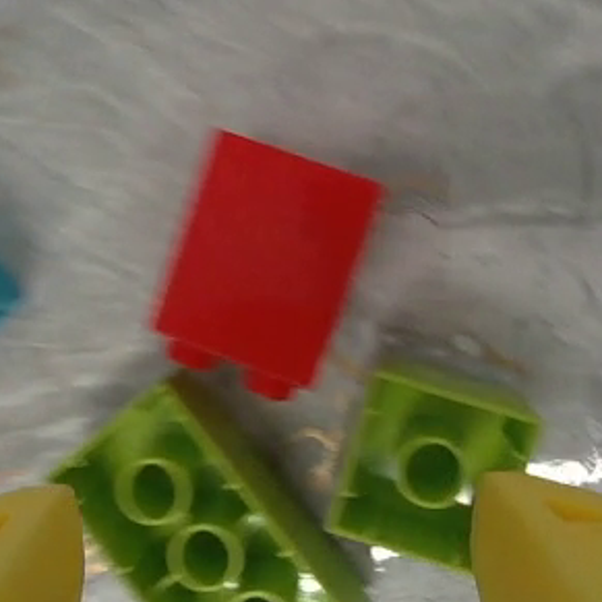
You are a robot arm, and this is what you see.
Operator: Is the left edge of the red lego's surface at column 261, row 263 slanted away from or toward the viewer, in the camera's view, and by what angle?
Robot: 8° away from the viewer
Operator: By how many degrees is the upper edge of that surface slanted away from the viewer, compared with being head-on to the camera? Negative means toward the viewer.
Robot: -4
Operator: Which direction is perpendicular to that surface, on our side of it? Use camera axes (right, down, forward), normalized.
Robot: x=-0.08, y=0.12, z=-0.99
